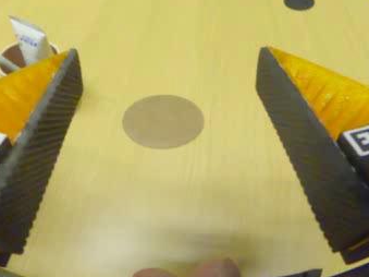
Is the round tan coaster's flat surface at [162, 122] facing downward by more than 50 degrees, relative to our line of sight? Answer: Nope.
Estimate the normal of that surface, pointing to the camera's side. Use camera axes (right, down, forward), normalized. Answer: x=0.02, y=-0.46, z=-0.89
